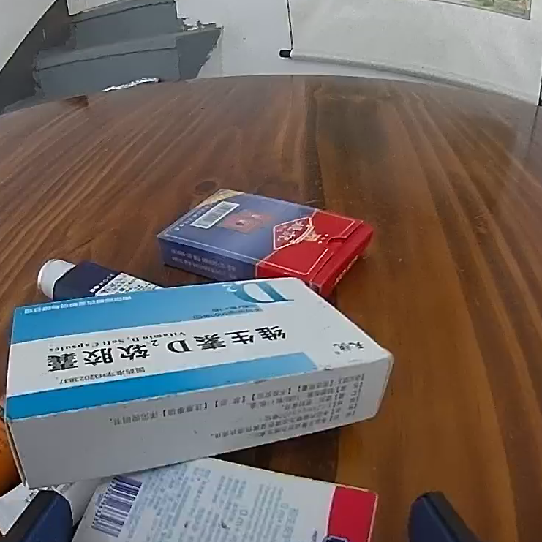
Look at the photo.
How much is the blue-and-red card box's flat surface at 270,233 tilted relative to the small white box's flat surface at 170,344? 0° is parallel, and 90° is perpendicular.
17°
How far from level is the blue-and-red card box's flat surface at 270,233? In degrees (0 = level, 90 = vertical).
2°
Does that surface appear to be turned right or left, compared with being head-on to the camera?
left
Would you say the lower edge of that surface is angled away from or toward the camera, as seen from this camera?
toward the camera
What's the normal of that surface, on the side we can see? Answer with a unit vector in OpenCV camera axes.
x=-0.07, y=-0.80, z=-0.59
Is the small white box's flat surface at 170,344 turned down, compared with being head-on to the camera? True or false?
false
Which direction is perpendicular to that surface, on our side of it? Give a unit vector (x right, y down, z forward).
x=0.12, y=-0.91, z=-0.39
